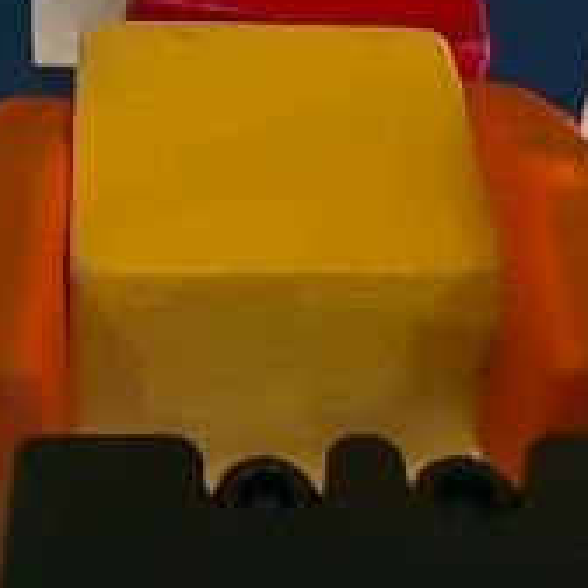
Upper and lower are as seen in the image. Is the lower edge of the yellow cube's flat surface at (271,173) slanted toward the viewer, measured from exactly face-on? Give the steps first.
Normal (right, down, forward): x=0.08, y=-0.59, z=-0.80
Result: Yes

